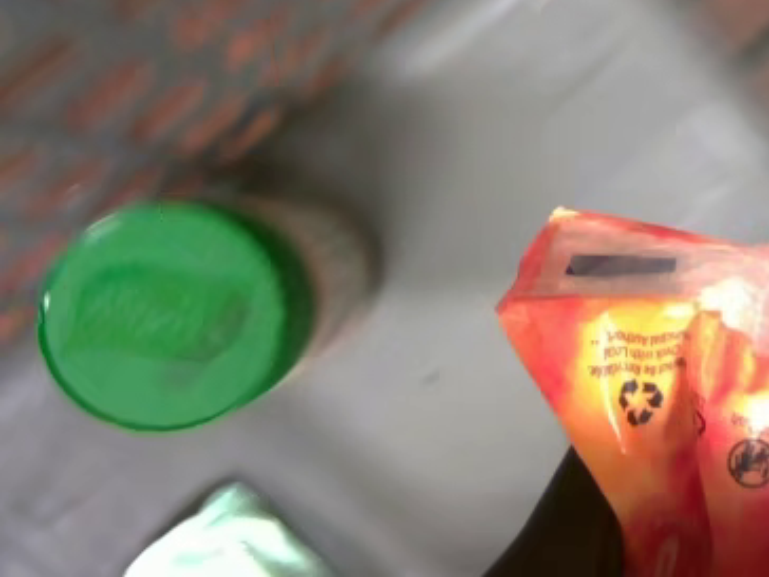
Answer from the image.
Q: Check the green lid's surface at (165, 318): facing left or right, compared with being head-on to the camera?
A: Left.
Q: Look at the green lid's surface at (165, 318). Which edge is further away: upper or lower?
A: Lower.
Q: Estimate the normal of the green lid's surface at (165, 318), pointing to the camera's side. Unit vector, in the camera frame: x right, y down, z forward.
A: (-0.26, 0.13, -0.96)
